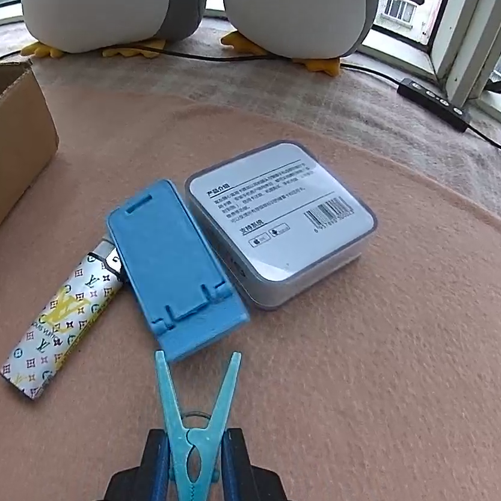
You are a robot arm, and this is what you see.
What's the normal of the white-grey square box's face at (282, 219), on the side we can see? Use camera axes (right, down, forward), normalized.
x=0.09, y=-0.56, z=-0.83
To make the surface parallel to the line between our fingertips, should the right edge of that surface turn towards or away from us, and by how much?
turn it 2 degrees away from us
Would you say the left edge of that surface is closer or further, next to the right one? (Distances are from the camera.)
closer
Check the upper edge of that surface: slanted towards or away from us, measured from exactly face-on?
away from us
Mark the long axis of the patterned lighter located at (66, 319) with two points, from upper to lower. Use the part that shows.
(120, 250) and (17, 390)
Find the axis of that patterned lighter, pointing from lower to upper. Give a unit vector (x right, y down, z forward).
x=0.46, y=-0.70, z=0.54
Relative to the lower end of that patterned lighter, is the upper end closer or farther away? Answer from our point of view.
farther away
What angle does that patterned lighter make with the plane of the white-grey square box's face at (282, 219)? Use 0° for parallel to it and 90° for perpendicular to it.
1 degree
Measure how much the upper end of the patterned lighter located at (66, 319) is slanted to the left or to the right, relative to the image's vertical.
36 degrees to the right
